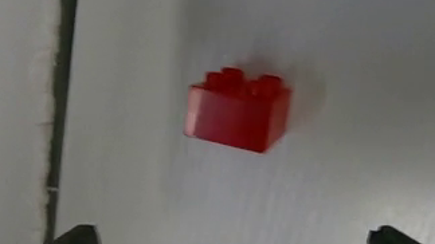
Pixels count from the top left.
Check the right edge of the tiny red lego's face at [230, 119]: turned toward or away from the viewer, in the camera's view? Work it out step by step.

Normal (right, down, forward): [-0.29, 0.17, -0.94]
Result: toward the viewer

